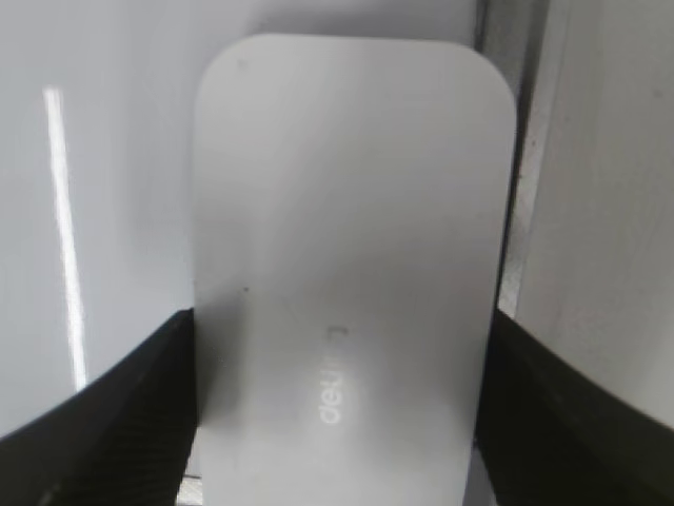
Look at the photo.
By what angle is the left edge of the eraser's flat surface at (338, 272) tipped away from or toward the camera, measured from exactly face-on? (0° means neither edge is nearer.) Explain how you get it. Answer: Normal (right, down, forward): x=-0.06, y=0.25, z=-0.97
Result: away from the camera by 3 deg
